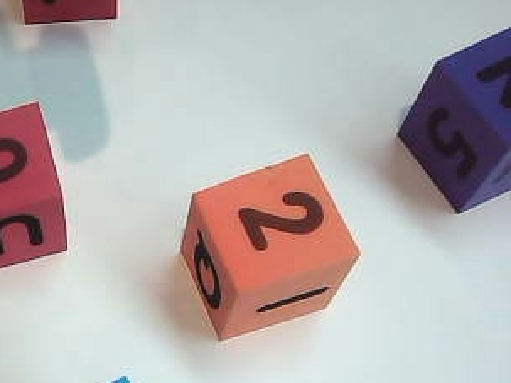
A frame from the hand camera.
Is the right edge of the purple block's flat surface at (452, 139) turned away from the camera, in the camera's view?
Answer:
no
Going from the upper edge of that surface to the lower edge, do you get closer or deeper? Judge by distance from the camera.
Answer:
deeper
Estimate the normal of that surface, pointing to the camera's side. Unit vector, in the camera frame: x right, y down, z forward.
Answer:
[-0.84, 0.36, -0.40]
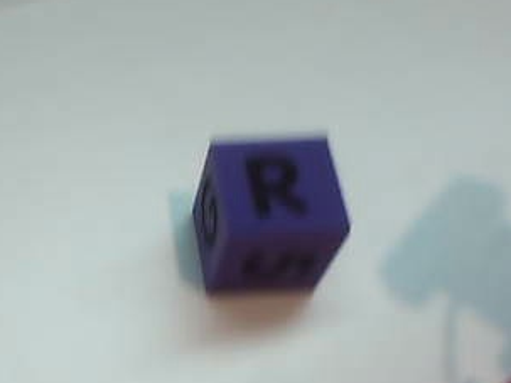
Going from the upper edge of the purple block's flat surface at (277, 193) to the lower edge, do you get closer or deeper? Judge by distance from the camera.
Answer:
closer
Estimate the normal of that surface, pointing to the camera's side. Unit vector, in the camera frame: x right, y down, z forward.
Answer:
[0.21, -0.61, -0.76]
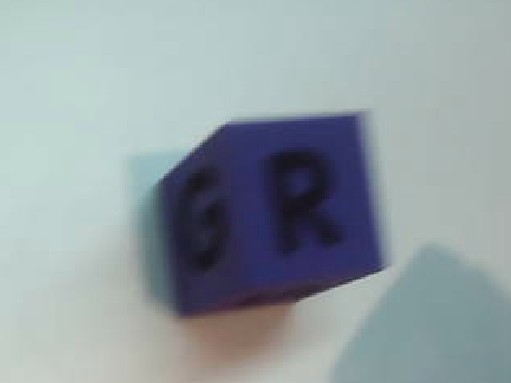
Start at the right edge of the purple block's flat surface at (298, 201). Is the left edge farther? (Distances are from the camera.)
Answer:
no
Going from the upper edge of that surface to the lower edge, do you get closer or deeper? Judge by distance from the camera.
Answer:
closer
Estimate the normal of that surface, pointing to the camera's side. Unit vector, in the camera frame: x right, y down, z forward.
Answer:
[0.49, -0.29, -0.82]
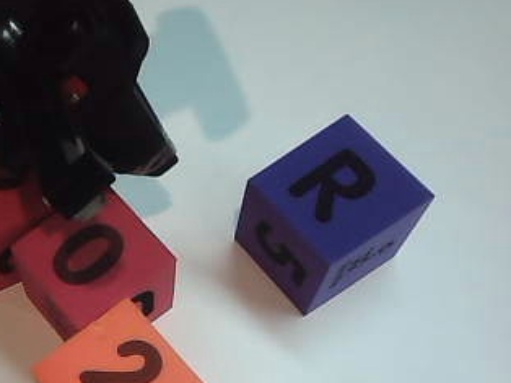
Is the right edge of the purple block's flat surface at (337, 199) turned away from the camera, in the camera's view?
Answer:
yes
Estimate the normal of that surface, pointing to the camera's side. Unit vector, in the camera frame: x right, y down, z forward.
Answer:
[0.11, -0.52, -0.85]
